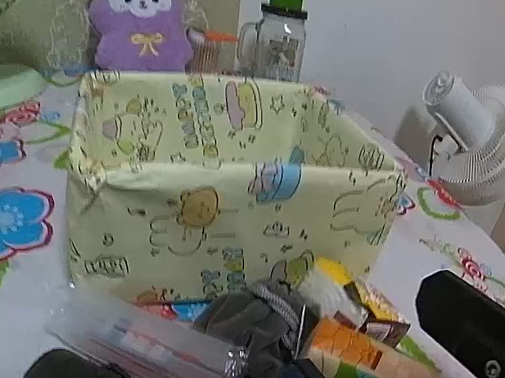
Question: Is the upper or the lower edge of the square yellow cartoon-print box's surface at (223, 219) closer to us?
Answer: The upper edge.

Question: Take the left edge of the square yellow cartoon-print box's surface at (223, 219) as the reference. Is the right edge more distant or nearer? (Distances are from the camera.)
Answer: More distant.

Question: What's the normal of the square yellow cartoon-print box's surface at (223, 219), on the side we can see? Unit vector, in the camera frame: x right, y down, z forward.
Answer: [0.32, 0.56, -0.76]

